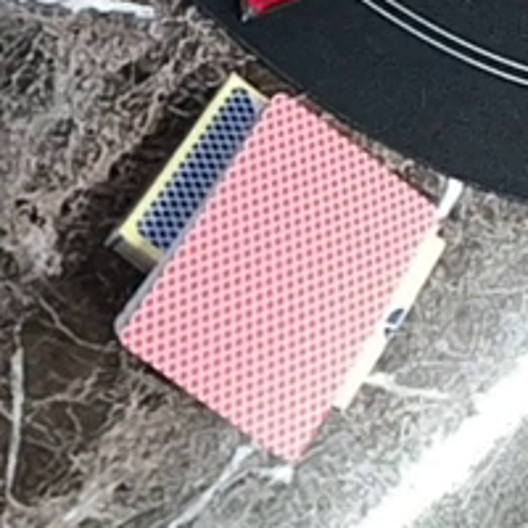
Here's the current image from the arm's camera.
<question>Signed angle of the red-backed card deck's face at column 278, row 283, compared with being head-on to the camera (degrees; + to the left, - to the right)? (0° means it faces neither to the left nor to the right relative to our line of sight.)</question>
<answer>-20</answer>
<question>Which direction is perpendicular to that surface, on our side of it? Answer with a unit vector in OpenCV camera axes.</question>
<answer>x=0.32, y=-0.11, z=-0.94</answer>
